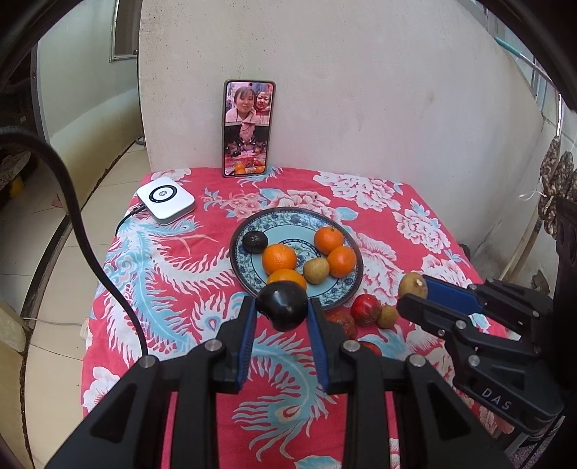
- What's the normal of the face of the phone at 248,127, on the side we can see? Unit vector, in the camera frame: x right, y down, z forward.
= x=0.38, y=0.63, z=-0.67
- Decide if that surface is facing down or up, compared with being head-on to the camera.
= Down
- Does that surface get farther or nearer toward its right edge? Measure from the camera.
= Farther
